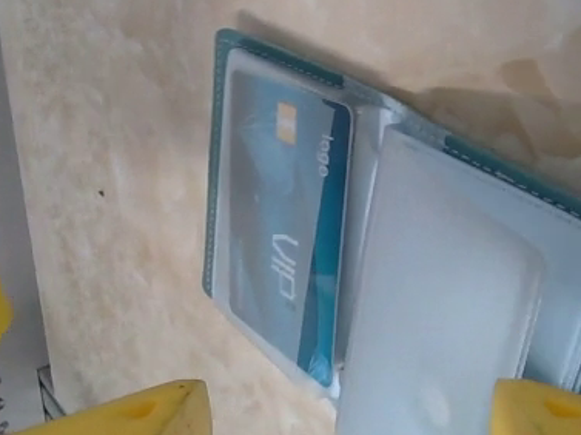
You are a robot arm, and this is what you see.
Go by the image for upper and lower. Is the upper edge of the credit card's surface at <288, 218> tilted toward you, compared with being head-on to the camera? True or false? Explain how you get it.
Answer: Normal (right, down, forward): x=-0.81, y=0.19, z=-0.56
Result: True
